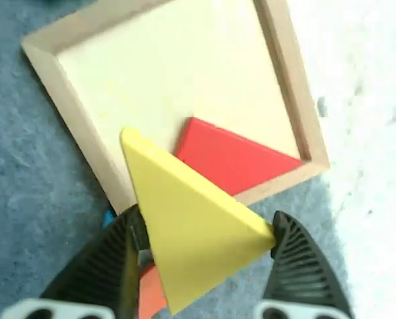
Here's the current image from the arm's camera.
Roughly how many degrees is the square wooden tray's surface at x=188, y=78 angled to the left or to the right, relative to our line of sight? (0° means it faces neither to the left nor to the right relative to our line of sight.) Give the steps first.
Normal (right, down, forward): x=0.13, y=0.27, z=-0.95
Result: right by 6 deg
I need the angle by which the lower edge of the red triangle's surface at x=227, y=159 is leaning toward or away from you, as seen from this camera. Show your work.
Normal (right, down, forward): x=0.13, y=0.28, z=-0.95
Result: away by 17 deg
